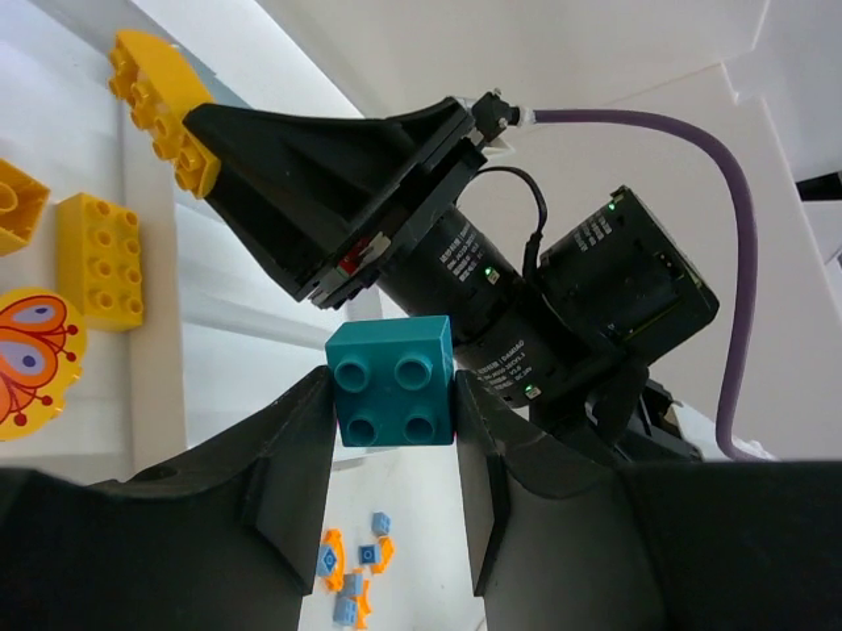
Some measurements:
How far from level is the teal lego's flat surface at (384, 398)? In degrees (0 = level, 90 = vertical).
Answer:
79 deg
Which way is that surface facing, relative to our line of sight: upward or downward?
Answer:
downward
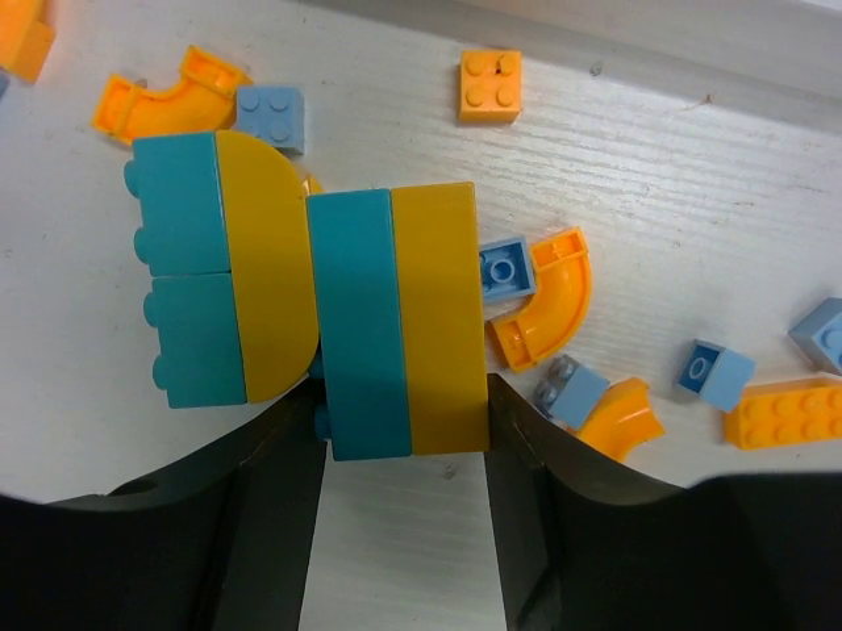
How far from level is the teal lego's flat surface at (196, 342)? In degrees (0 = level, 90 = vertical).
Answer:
1 deg
